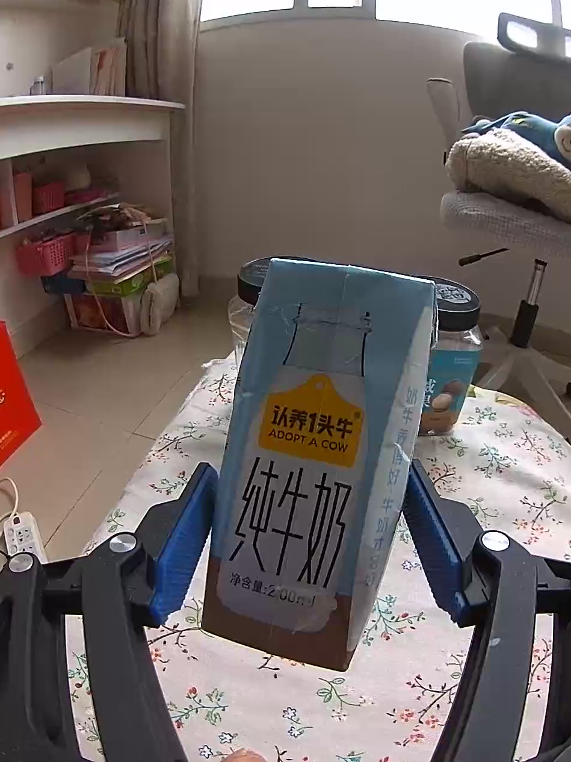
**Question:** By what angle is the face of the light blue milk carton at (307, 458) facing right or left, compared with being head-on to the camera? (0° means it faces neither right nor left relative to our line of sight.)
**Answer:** Left by 9°.

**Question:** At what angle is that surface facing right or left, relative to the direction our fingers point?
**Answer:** Left by 10°.

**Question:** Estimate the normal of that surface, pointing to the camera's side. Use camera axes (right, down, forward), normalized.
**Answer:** [-0.21, -0.16, -0.97]

